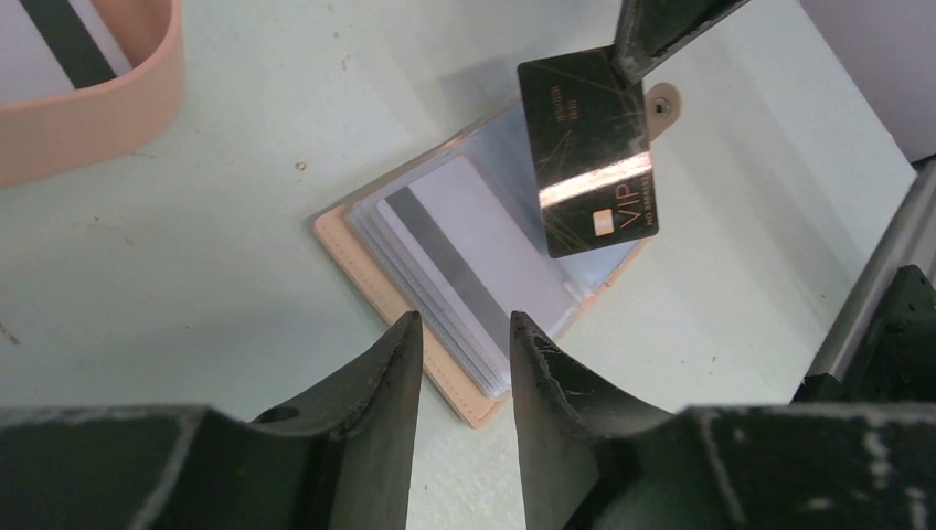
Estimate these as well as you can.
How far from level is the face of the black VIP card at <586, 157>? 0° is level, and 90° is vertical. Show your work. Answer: Normal (right, down, forward): x=0.06, y=0.20, z=-0.98
Up: x=0.42, y=-0.30, z=-0.86
Result: 36 deg.
